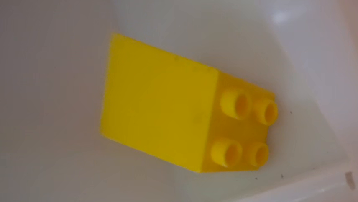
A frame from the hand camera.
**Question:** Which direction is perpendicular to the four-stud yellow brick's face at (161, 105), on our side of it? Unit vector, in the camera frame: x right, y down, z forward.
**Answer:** [-0.70, -0.10, -0.71]

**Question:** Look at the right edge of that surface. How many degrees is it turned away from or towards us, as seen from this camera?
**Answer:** towards us by 47 degrees

